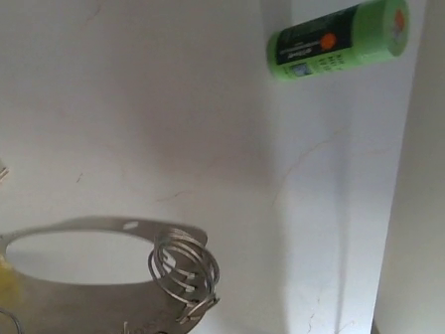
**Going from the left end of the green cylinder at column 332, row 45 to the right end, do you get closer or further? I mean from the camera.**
closer

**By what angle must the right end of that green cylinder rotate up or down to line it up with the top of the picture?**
turn it down by 13°

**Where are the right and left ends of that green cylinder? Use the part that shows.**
column 408, row 26 and column 268, row 60

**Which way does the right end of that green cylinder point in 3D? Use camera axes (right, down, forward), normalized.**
x=0.77, y=0.02, z=-0.63

